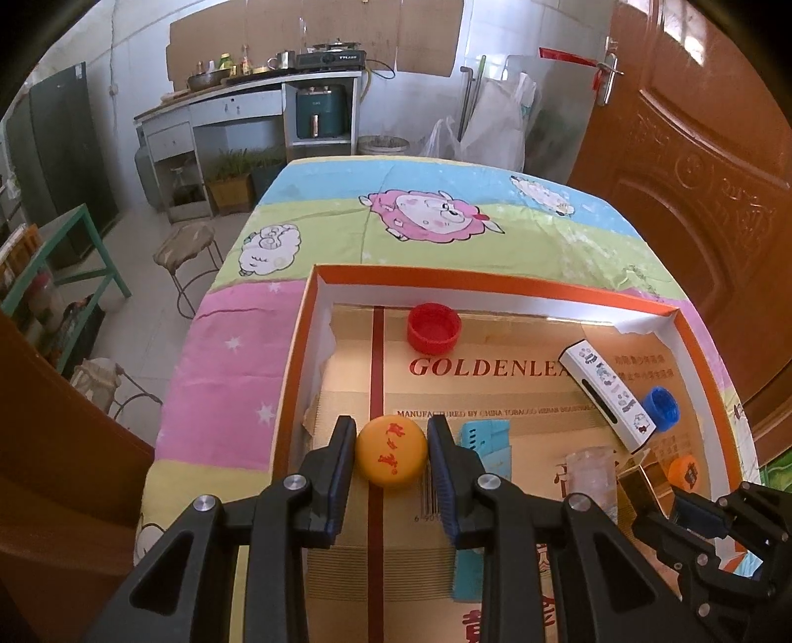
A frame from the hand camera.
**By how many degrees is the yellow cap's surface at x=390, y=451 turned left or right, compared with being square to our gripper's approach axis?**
5° left

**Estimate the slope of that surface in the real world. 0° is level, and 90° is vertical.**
11°

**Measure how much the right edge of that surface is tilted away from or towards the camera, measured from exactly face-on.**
3° towards

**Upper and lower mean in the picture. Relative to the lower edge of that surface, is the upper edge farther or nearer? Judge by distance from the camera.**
Farther

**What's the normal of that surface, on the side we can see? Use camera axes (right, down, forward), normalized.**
x=-0.04, y=-0.55, z=-0.83

